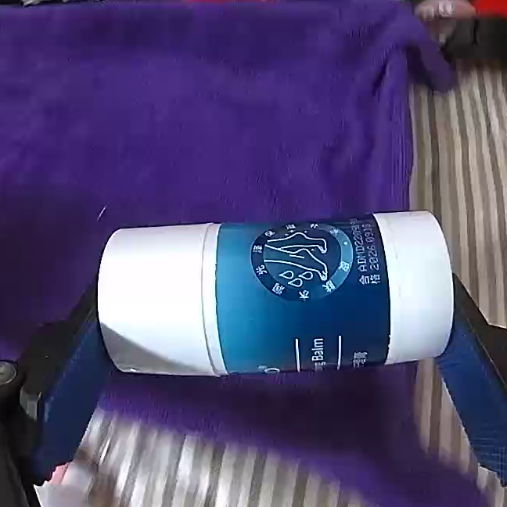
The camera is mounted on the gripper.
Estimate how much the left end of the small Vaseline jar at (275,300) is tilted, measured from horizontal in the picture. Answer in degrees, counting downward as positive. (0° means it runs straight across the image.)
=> 5
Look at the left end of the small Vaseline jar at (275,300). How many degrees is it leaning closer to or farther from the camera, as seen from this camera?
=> 3 degrees farther from the camera
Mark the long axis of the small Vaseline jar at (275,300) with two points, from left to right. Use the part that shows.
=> (98,308) and (451,278)
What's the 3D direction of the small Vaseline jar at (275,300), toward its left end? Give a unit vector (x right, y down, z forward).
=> x=-0.99, y=0.09, z=0.09
